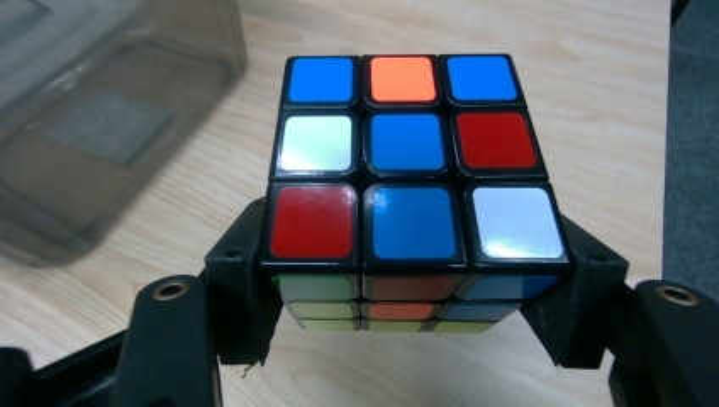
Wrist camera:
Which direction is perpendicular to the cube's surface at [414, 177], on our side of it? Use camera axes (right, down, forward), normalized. x=-0.02, y=-0.47, z=-0.88
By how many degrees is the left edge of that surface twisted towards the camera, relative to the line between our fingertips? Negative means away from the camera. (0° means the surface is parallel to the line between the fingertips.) -2
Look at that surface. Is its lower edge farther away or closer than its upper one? Closer
